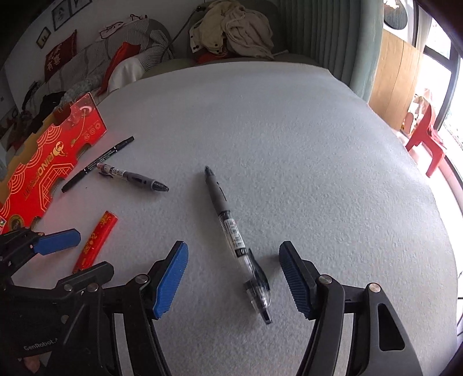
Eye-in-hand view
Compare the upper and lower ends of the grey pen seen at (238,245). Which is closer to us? lower
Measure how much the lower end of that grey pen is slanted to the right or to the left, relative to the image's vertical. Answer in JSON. {"direction": "right", "degrees": 24}
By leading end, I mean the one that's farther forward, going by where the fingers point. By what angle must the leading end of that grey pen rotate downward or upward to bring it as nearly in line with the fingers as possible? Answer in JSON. {"turn": "down", "degrees": 40}
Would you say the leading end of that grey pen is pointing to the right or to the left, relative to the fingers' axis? left
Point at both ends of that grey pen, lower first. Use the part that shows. (273,322) and (205,166)
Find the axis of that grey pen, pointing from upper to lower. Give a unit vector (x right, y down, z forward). [0.36, 0.73, -0.58]
